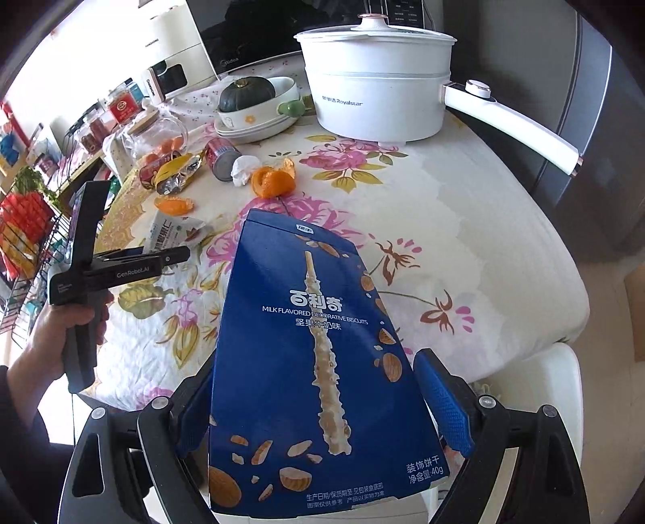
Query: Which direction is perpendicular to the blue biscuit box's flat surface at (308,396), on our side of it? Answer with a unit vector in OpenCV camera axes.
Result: (0.33, -0.76, -0.55)
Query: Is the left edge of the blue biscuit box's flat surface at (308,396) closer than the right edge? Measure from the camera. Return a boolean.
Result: True
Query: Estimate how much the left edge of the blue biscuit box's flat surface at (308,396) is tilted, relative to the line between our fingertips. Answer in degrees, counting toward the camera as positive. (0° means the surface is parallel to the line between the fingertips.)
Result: 19
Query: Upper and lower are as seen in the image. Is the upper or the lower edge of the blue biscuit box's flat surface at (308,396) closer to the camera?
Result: Lower.
